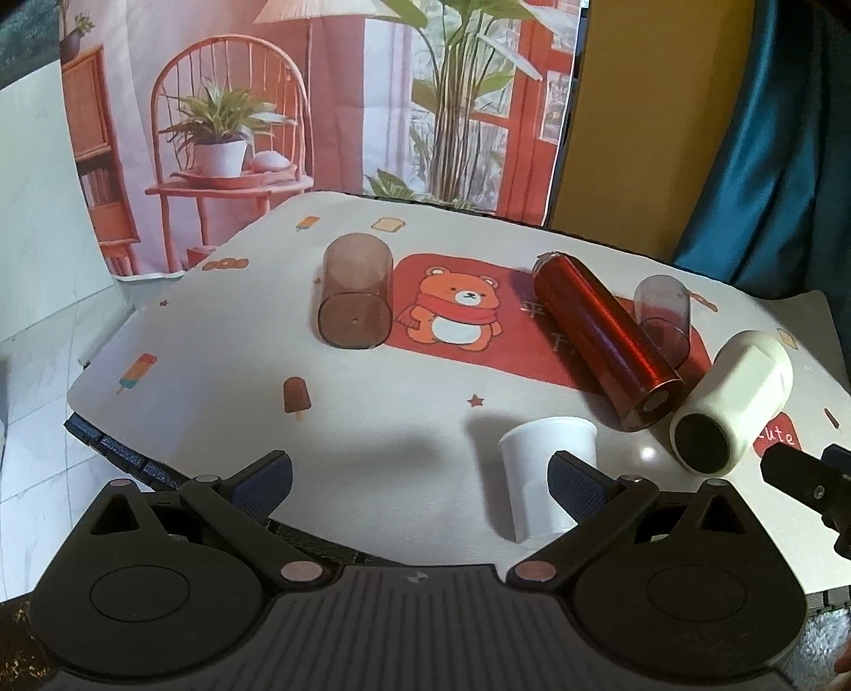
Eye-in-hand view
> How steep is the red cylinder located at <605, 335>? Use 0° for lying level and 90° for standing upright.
1 deg
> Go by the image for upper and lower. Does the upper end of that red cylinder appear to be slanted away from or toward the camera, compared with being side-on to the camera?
away
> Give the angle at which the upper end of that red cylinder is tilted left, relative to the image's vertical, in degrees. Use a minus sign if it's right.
36
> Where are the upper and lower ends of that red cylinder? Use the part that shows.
<543, 255> and <662, 418>
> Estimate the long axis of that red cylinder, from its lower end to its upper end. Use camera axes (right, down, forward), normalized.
x=-0.22, y=-0.67, z=0.71
